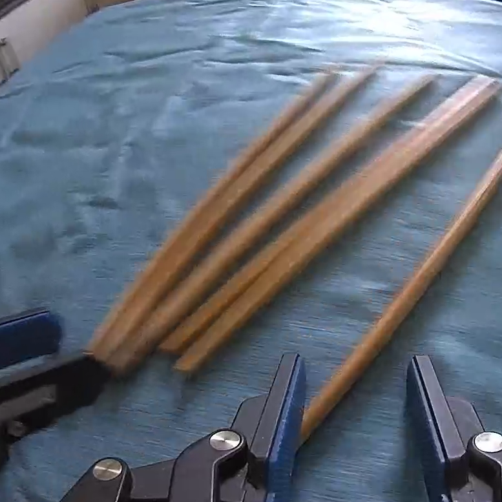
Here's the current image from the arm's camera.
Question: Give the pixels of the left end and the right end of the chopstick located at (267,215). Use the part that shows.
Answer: (117,369) and (431,75)

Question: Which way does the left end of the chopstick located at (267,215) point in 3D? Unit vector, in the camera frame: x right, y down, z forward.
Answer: (-0.68, 0.66, -0.31)

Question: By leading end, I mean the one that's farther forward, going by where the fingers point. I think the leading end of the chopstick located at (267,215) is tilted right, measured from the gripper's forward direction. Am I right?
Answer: yes

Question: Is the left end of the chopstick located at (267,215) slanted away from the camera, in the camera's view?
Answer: no

